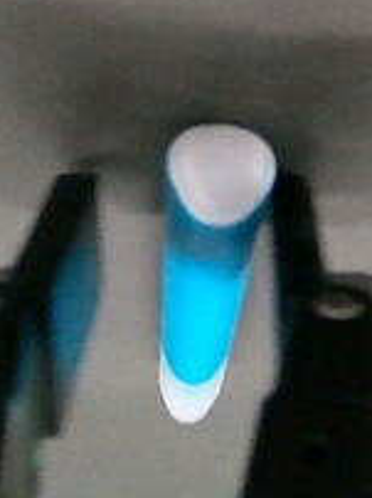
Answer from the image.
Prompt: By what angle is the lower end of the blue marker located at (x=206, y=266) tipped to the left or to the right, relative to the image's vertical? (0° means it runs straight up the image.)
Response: 8° to the left

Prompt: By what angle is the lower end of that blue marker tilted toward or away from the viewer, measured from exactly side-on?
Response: 67° away from the viewer

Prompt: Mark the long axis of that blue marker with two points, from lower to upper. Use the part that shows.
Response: (x=184, y=423) and (x=225, y=123)

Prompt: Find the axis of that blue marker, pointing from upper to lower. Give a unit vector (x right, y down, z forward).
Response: (-0.04, 0.44, 0.90)

